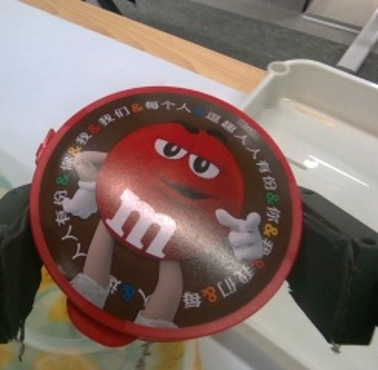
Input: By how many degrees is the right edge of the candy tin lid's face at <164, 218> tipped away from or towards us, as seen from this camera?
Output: 7° away.
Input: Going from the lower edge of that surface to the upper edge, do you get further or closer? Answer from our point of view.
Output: Further.
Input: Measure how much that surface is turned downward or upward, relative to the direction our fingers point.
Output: 39° up.
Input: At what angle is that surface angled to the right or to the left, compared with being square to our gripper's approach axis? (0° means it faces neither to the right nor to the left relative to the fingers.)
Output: 1° right.
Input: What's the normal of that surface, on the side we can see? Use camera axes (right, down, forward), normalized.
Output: (0.19, -0.37, -0.91)
